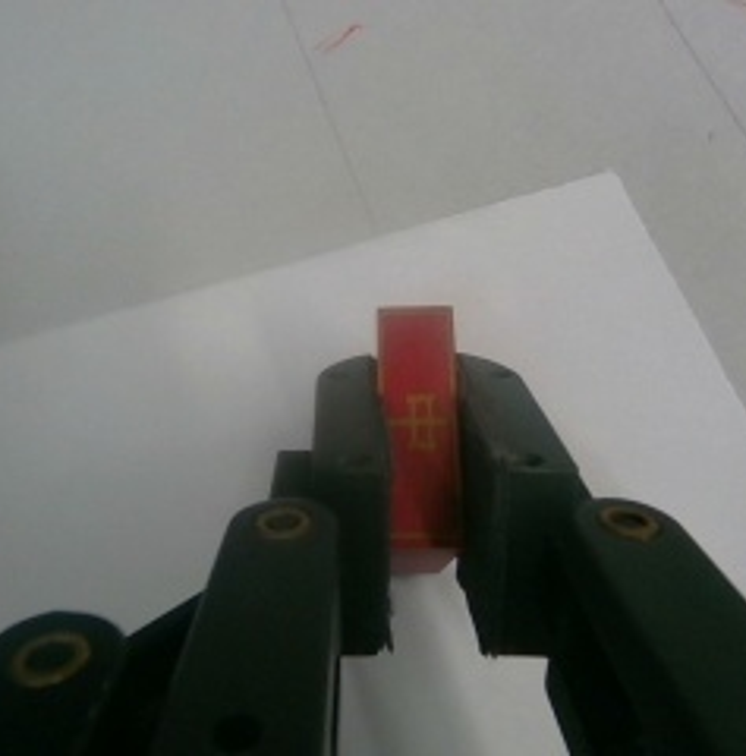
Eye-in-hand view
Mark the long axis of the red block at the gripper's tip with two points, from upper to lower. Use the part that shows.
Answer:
<412, 308> and <433, 571>
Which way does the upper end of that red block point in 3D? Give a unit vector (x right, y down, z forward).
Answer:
x=-0.05, y=-0.92, z=0.39
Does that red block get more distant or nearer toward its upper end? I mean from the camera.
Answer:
more distant
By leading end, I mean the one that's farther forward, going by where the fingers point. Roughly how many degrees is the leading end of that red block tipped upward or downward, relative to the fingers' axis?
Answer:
49° up
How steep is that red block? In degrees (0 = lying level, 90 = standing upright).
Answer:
3°
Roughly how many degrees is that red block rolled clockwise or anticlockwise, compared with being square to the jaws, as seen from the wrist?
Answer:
3° anticlockwise
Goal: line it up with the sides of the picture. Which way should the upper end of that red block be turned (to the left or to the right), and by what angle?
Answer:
turn it 5° right
